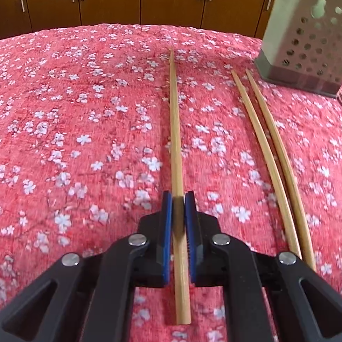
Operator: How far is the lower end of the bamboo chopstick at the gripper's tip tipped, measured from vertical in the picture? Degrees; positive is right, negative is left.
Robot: 2
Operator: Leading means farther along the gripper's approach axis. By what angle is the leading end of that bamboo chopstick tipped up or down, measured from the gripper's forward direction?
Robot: 36° up
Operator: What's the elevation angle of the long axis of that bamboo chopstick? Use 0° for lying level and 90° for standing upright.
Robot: 1°
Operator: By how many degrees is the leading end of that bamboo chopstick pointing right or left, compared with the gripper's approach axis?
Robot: 2° left
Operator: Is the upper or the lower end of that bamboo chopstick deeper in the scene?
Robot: Upper
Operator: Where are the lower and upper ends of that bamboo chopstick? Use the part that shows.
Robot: (183, 324) and (172, 48)
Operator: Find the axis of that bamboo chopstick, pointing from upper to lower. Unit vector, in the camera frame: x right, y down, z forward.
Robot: (0.02, 0.84, -0.54)
